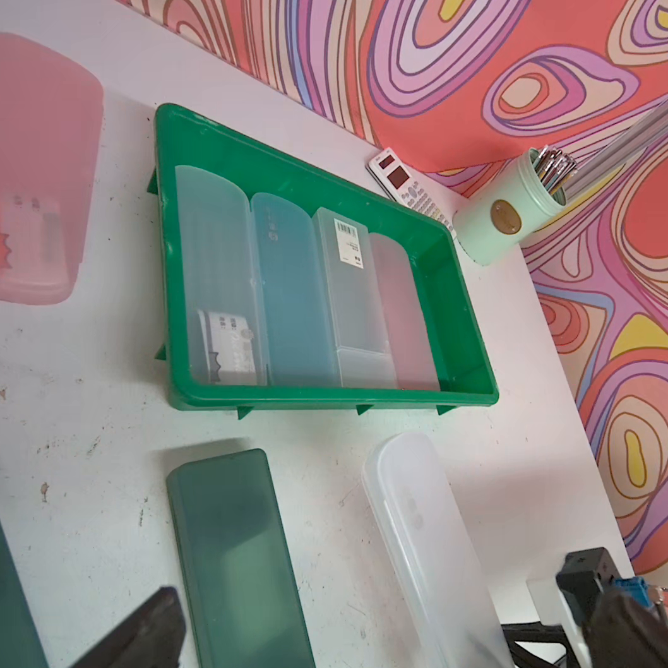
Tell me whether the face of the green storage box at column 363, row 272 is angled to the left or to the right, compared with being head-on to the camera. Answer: To the right.
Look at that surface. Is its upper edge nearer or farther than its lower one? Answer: Farther.
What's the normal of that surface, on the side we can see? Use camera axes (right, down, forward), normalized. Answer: [0.61, -0.43, -0.67]
